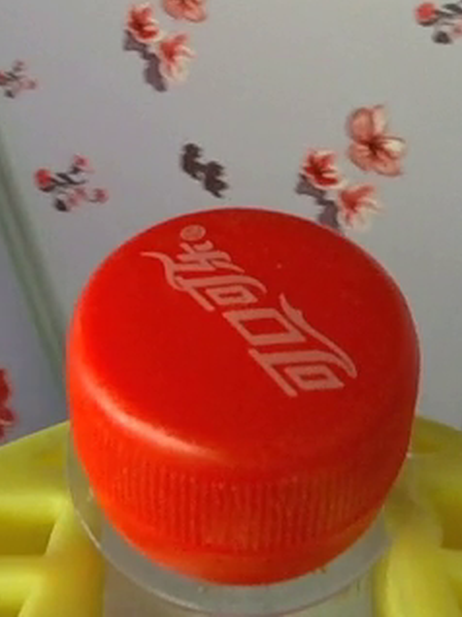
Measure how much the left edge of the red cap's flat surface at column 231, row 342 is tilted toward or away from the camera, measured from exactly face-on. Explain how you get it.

Normal (right, down, forward): (0.03, -0.69, -0.72)
Result: Toward the camera by 2 deg

